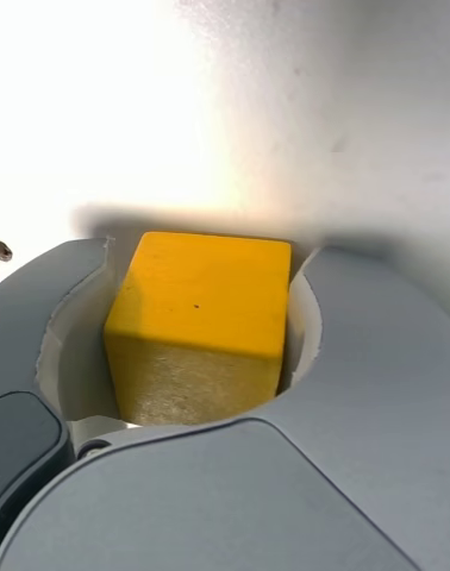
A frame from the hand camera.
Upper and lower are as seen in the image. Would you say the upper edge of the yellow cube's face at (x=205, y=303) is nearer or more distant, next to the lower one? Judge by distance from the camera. More distant
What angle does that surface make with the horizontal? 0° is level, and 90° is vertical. 85°
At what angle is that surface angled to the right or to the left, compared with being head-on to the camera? 1° right
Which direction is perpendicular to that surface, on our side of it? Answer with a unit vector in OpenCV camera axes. x=0.04, y=-0.70, z=-0.71
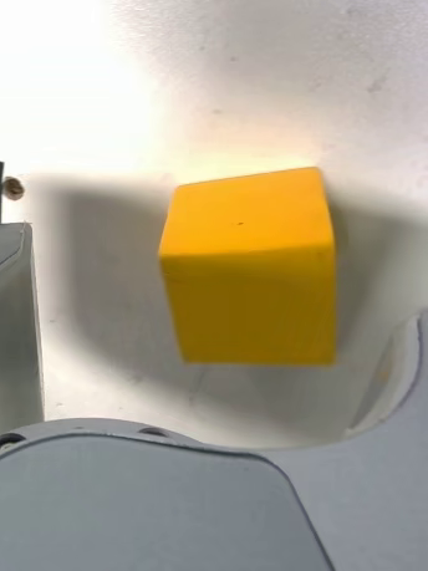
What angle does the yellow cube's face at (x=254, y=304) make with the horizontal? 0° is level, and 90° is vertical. 0°
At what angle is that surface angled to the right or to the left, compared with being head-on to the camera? 0°
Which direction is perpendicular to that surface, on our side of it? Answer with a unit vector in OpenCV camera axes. x=-0.06, y=0.60, z=-0.80
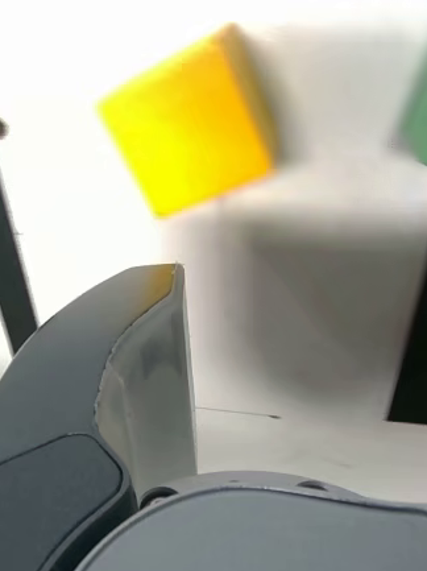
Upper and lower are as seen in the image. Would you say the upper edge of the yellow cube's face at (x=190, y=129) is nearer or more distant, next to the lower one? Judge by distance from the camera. Nearer
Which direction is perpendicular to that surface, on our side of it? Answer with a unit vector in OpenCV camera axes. x=-0.11, y=0.52, z=-0.85
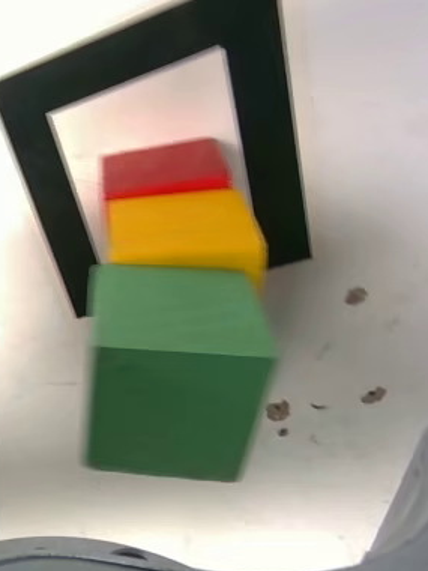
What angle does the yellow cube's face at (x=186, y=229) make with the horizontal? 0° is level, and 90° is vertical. 88°
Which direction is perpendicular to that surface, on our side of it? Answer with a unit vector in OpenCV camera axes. x=0.02, y=-0.85, z=-0.53
